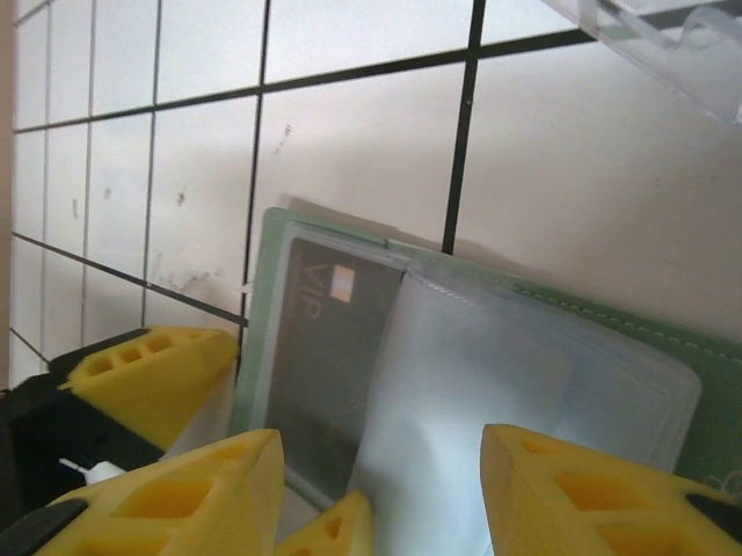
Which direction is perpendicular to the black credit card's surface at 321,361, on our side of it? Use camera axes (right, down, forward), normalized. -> [-0.66, -0.01, -0.75]
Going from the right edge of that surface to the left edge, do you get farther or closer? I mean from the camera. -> Farther.
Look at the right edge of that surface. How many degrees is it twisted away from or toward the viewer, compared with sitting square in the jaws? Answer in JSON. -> {"direction": "toward", "degrees": 41}
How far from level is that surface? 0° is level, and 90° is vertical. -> 2 deg.
